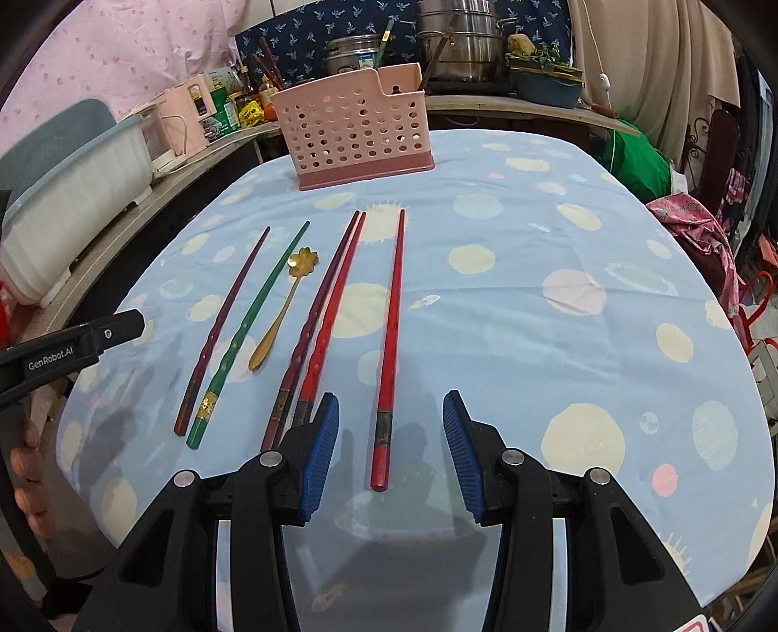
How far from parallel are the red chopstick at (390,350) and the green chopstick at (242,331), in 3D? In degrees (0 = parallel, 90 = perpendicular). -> 5 degrees.
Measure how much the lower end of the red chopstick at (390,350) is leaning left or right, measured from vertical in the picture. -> Left by 5 degrees.
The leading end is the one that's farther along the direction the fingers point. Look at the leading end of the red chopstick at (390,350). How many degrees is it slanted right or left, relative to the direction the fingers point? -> Right by 5 degrees.
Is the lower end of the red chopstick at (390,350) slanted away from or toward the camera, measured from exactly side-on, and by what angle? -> Toward by 46 degrees.
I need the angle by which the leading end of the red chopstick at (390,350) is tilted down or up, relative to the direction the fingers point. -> Up by 35 degrees.
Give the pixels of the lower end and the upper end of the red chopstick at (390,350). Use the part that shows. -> (378,491) and (402,209)
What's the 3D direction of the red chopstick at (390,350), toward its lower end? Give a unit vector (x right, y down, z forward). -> (-0.07, 0.74, -0.67)
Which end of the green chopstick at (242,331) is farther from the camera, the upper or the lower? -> Upper.
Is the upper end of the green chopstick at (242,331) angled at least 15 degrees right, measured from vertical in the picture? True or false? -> True.
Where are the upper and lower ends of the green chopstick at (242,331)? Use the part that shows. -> (309,221) and (190,448)
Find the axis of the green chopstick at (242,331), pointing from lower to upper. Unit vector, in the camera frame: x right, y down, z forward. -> (0.16, -0.74, 0.65)
